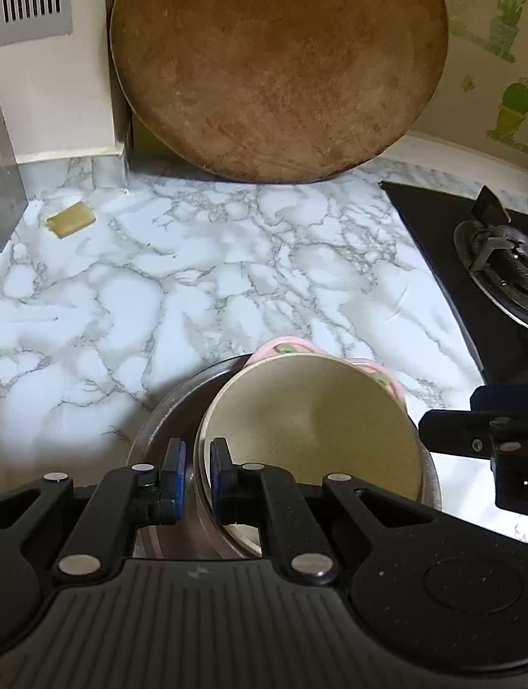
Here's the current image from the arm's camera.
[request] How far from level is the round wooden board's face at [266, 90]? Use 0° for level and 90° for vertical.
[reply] 87°.
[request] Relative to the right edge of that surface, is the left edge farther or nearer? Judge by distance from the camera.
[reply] Nearer.
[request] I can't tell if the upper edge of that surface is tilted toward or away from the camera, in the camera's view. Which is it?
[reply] Toward.
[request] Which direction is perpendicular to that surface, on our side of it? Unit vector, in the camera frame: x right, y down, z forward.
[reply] [0.25, 0.84, -0.49]
